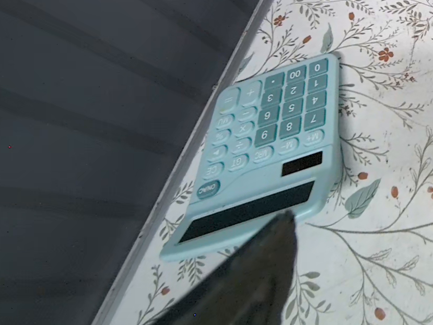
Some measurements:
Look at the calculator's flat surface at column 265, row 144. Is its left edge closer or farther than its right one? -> farther
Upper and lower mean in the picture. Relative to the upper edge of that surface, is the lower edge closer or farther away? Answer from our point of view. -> closer
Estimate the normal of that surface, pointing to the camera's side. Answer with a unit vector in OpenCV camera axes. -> x=-0.64, y=-0.40, z=-0.65
